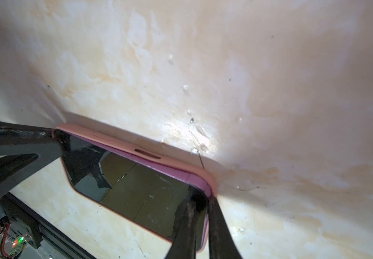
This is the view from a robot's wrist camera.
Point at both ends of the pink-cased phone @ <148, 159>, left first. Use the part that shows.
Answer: <57, 124> and <219, 186>
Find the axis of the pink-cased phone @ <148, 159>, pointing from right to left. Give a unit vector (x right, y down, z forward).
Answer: x=-0.91, y=-0.27, z=0.31
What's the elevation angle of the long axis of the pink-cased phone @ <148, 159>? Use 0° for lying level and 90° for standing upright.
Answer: 1°
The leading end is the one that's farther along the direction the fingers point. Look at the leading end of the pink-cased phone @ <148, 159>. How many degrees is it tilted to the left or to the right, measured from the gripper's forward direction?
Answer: to the left by 71°
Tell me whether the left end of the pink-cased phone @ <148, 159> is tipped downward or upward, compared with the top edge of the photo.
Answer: upward
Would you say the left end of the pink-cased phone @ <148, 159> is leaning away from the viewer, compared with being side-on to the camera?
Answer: yes
